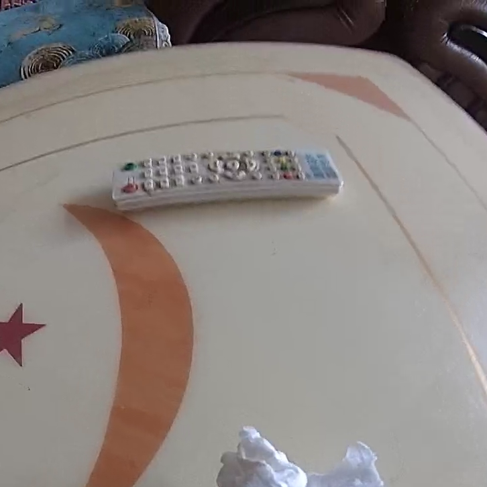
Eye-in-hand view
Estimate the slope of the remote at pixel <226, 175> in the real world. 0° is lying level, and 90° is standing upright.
0 degrees
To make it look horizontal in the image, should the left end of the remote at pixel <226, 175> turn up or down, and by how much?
turn it up by 4 degrees
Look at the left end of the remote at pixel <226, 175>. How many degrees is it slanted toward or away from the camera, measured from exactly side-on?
toward by 10 degrees
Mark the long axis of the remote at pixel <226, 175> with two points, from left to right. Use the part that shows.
<111, 189> and <341, 174>
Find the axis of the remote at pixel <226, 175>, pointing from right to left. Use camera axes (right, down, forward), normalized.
[-0.98, 0.08, -0.19]
